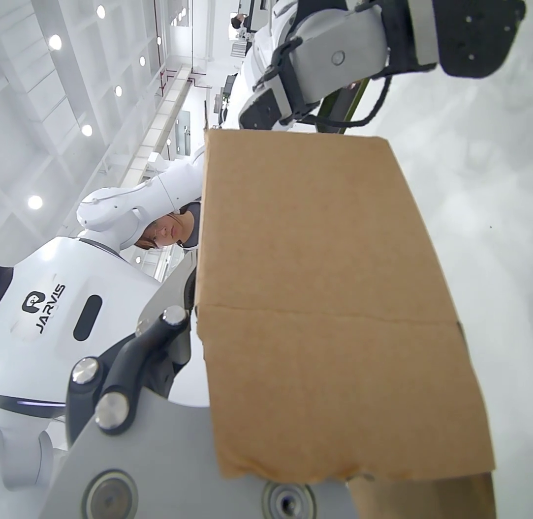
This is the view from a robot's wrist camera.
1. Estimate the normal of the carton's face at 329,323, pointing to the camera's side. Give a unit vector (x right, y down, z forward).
[0.18, -0.47, -0.87]
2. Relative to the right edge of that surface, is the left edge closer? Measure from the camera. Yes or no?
yes
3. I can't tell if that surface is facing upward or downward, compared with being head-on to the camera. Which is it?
up
